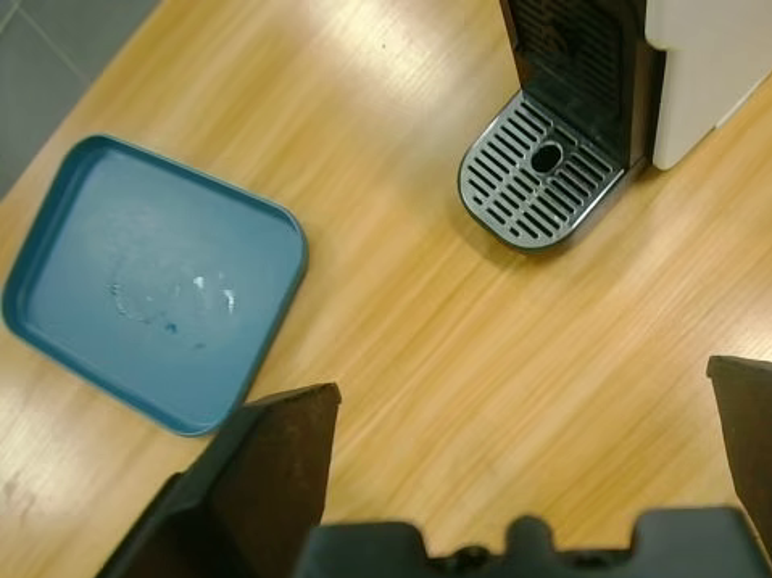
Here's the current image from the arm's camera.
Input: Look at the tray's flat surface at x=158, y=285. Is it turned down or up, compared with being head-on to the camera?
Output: Up
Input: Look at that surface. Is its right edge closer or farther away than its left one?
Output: Closer
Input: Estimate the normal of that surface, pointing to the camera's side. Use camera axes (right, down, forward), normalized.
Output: (-0.42, -0.31, -0.85)
